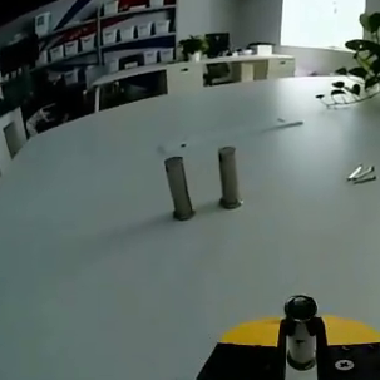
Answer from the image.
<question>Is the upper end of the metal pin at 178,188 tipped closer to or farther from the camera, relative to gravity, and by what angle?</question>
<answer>Farther by 3°.</answer>
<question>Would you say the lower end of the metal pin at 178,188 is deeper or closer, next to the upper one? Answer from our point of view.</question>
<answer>Deeper.</answer>
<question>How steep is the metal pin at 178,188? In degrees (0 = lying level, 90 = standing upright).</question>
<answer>87°.</answer>
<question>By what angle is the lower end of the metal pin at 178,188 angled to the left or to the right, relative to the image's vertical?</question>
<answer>Right by 12°.</answer>
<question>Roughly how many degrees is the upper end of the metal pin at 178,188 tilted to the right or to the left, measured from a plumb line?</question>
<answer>0°.</answer>
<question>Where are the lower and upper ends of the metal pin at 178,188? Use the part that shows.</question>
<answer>186,220 and 172,157</answer>
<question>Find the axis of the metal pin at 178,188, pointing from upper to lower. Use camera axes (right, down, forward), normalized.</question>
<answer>x=0.18, y=0.87, z=0.46</answer>
